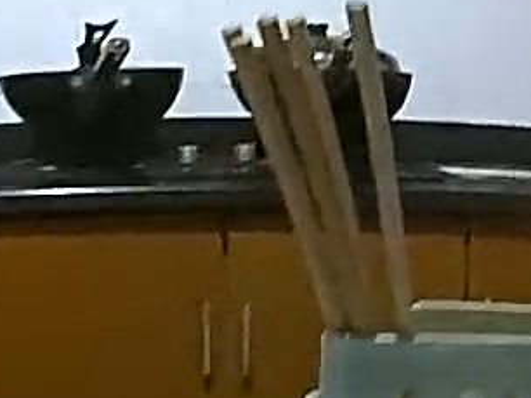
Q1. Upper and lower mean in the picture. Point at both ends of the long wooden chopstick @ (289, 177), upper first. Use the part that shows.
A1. (236, 26) and (337, 330)

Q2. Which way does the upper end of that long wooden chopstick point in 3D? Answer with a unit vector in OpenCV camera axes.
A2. [-0.28, -0.85, -0.44]

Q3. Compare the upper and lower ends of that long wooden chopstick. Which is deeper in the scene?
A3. the lower end

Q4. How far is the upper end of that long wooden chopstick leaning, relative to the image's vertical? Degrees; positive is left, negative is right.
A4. 18

